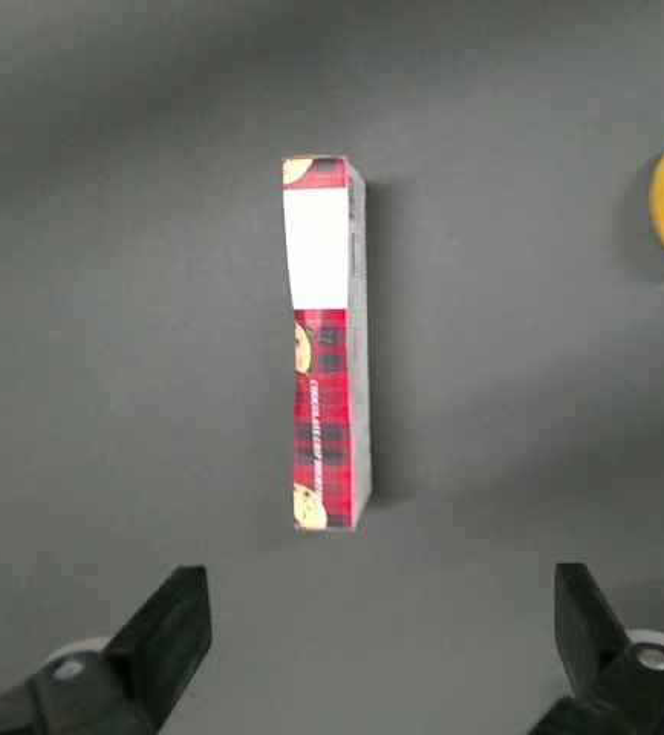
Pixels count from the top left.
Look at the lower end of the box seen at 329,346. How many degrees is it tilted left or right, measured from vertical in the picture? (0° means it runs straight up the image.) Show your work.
Ends: lower 332,530; upper 326,156
Result: right by 1°
